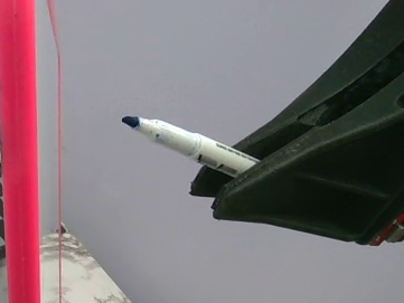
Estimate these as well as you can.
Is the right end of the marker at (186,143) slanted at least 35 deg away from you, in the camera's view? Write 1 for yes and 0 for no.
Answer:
1
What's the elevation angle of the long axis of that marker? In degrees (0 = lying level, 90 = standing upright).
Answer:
10 deg
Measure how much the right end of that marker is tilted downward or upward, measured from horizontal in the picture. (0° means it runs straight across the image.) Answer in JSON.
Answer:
{"direction": "down", "degrees": 23}
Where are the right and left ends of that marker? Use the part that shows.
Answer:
(252,171) and (123,116)
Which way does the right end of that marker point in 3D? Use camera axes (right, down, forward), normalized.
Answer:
[0.64, 0.30, 0.71]
